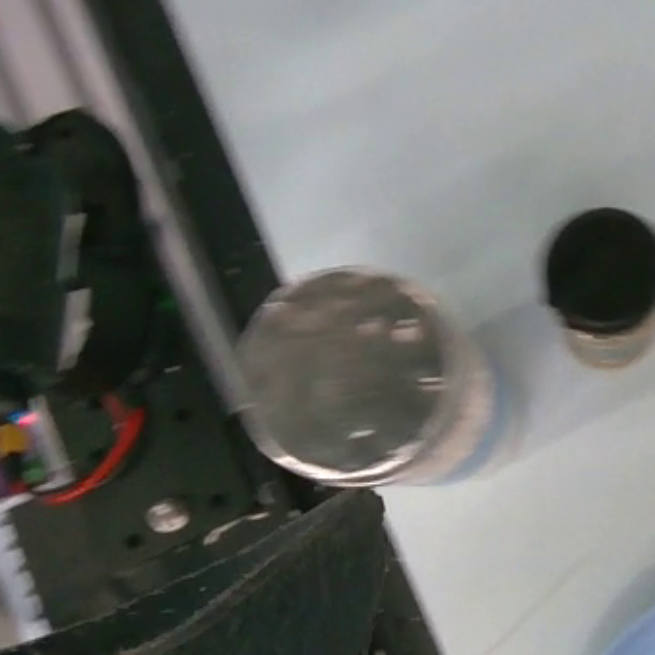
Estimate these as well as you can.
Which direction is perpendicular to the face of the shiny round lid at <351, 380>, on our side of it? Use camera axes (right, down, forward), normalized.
(-0.29, -0.19, -0.94)
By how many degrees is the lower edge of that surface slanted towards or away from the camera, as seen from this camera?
8 deg towards the camera
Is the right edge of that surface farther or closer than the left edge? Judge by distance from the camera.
closer
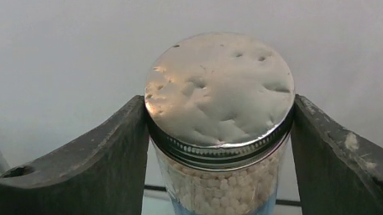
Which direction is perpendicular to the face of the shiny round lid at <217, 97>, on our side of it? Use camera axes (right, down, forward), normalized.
(-0.11, -0.50, -0.86)
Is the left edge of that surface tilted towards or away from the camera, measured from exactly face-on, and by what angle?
3 deg away from the camera
